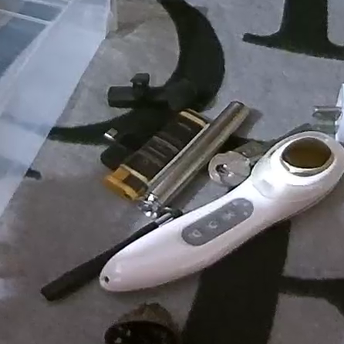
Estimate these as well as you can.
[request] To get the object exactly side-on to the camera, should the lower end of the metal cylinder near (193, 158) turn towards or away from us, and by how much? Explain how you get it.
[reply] Ends: lower (142, 211); upper (243, 103)
Axis, upper to lower (right, down, forward): (-0.60, 0.66, -0.46)
Result: Turn it 31 degrees away from us
